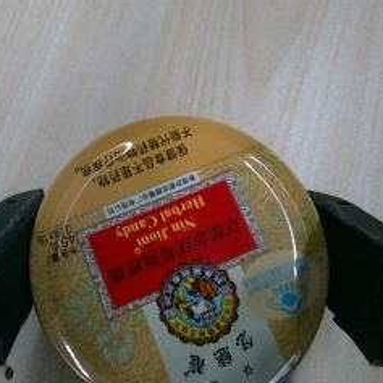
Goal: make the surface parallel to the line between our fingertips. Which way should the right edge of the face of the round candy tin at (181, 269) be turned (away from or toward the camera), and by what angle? turn it 1 degree away from the camera
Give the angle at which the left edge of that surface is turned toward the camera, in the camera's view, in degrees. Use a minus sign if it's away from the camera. 5
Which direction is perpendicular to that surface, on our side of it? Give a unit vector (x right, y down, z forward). (0.12, -0.22, -0.97)
